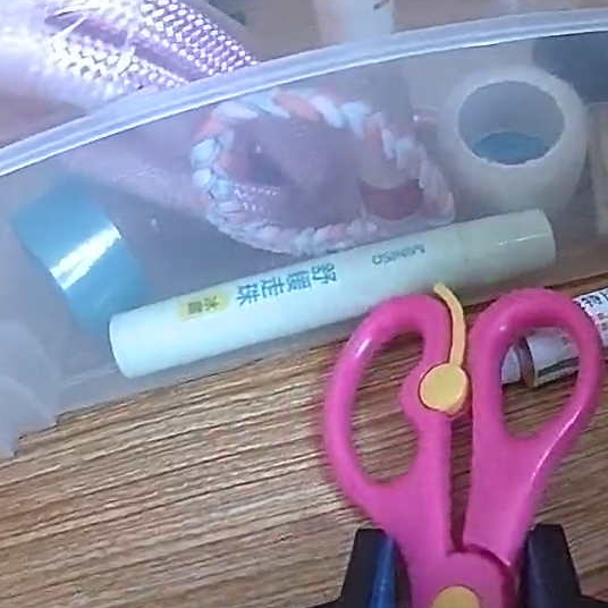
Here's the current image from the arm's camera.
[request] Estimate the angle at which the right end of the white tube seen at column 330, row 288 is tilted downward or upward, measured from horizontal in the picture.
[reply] 16° upward.
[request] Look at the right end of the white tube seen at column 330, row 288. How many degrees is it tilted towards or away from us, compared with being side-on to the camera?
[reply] 2° towards us.
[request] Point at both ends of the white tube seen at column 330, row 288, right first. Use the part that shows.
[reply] column 552, row 230 and column 113, row 355
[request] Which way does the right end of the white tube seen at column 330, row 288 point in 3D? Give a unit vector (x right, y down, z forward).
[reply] (0.96, -0.27, -0.07)
